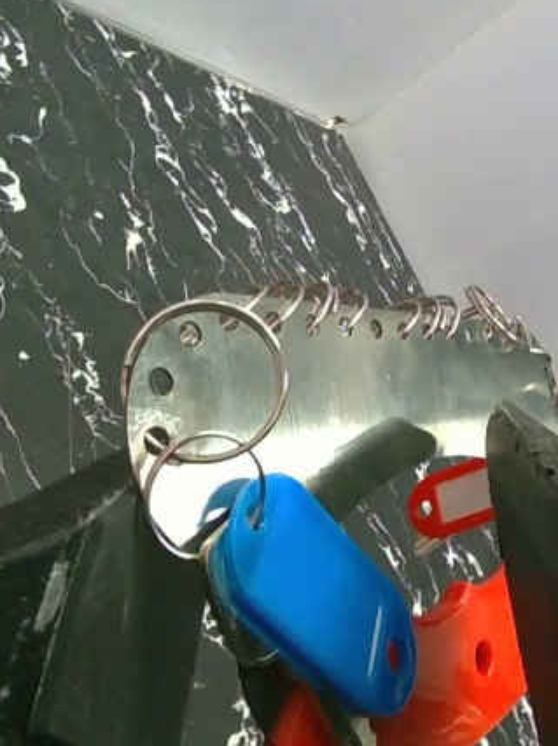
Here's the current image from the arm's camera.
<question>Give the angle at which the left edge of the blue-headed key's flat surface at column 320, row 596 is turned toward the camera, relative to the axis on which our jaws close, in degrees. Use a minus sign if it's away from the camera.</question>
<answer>47</answer>
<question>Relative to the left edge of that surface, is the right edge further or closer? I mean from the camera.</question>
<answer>Further.</answer>
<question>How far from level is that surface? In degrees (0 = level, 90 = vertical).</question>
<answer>14 degrees.</answer>
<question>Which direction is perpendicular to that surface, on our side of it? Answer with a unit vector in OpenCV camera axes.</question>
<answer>(0.64, -0.30, -0.70)</answer>
